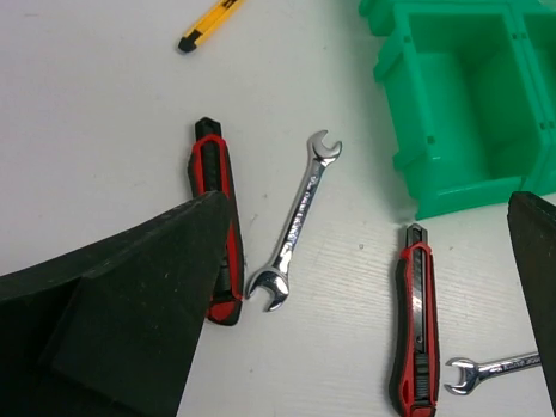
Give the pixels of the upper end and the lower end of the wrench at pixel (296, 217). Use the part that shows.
(329, 132) and (262, 309)
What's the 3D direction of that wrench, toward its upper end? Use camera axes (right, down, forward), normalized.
(0.35, -0.92, 0.20)
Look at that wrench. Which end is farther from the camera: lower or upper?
upper
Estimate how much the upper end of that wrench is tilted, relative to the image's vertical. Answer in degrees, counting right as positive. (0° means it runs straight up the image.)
21
